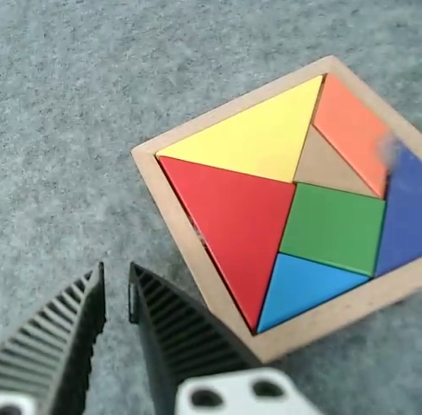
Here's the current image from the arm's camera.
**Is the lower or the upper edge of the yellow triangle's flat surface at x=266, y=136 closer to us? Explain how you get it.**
Normal (right, down, forward): x=-0.04, y=-0.43, z=-0.90
Result: Lower

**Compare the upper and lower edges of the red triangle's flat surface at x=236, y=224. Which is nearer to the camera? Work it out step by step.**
Normal (right, down, forward): x=-0.03, y=-0.40, z=-0.92
Result: Lower

